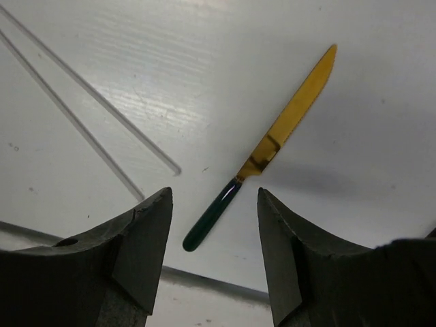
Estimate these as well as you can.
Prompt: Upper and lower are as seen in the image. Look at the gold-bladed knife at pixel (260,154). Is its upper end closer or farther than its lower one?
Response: closer

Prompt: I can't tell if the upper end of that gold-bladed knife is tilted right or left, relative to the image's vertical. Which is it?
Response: right

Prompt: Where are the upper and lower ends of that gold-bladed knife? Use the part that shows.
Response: (343,49) and (185,249)

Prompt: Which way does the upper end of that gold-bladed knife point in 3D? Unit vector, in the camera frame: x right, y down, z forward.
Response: x=0.56, y=-0.76, z=-0.33

